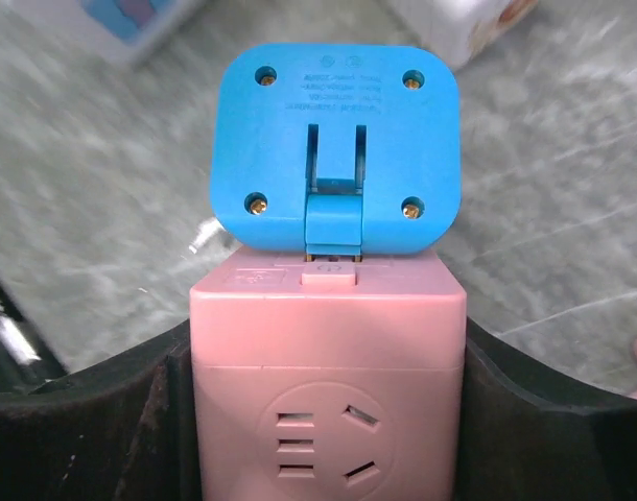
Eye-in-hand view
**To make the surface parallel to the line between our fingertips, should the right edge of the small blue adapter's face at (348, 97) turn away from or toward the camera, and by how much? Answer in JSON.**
{"turn": "none", "degrees": 0}

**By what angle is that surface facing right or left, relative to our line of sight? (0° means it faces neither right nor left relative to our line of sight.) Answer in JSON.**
{"direction": "left", "degrees": 1}

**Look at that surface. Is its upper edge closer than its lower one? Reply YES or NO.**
NO

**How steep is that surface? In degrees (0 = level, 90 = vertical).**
12°.

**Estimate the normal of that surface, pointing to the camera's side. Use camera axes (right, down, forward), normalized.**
[-0.08, -0.18, -0.98]

